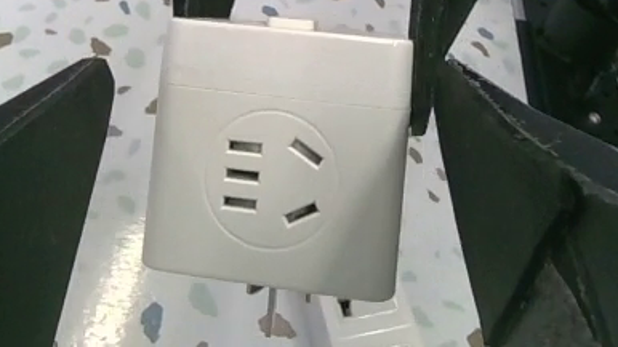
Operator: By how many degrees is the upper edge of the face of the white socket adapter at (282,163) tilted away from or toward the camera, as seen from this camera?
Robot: 9° toward
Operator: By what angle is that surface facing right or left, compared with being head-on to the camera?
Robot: 11° left
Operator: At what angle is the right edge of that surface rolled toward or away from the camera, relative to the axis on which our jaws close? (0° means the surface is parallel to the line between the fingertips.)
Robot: 10° toward
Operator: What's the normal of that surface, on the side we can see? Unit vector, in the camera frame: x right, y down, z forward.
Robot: [-0.15, 0.17, -0.97]
